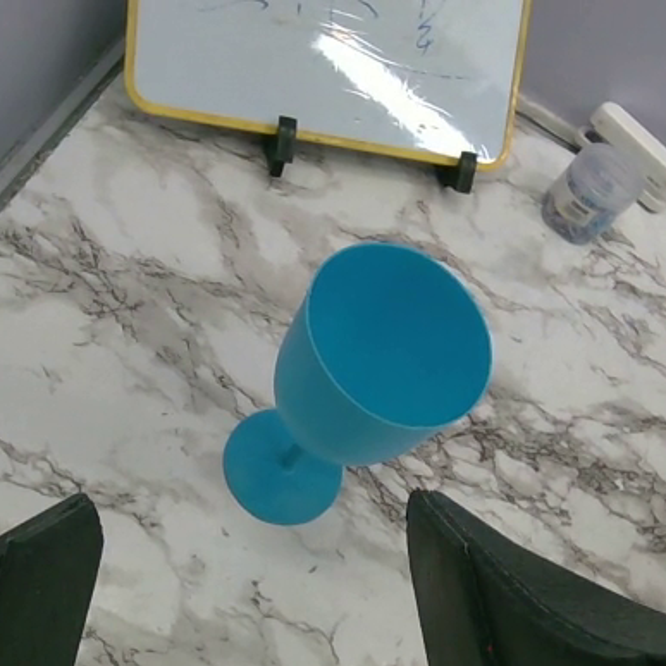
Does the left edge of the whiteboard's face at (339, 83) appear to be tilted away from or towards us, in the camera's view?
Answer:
Towards
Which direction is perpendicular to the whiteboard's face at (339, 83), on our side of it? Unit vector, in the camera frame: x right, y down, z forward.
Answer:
(0.33, 0.05, -0.94)
